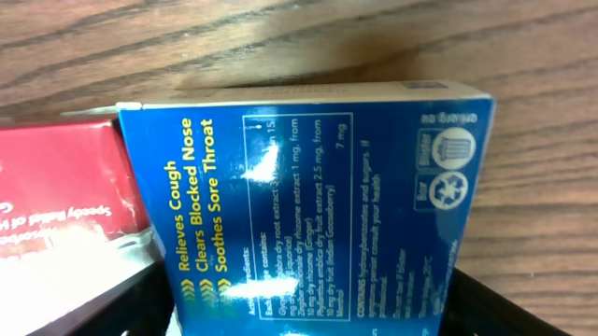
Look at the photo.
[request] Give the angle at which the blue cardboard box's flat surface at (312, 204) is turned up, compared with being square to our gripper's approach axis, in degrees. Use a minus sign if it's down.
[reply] 5
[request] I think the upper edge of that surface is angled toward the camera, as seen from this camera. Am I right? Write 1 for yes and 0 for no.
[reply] 1
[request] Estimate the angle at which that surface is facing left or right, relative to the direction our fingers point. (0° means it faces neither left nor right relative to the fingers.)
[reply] 3 degrees left
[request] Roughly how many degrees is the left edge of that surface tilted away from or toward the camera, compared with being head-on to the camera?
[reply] 1 degree away
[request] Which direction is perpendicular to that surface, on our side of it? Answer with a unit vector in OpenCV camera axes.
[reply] (-0.06, 0.34, -0.94)
